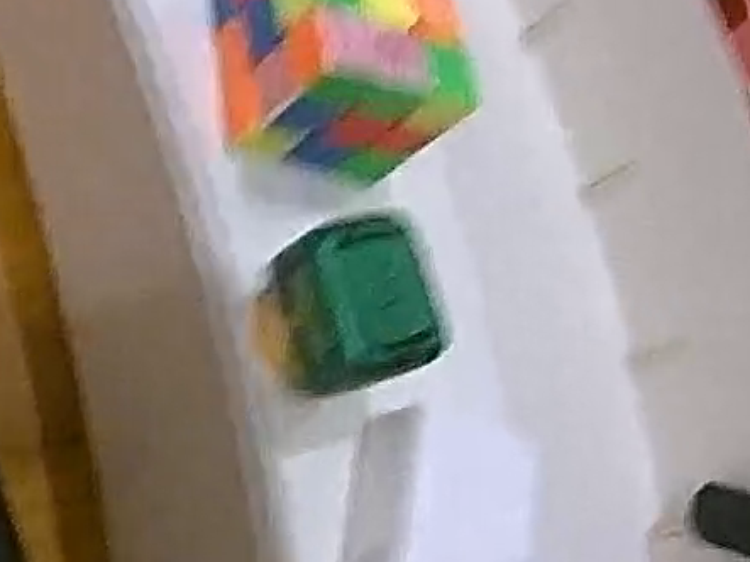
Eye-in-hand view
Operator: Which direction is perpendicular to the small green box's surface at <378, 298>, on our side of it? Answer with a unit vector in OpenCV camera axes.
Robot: x=0.61, y=-0.32, z=-0.73
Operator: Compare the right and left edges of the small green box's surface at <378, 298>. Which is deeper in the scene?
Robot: the right edge
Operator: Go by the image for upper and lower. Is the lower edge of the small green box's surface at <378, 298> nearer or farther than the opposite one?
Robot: nearer
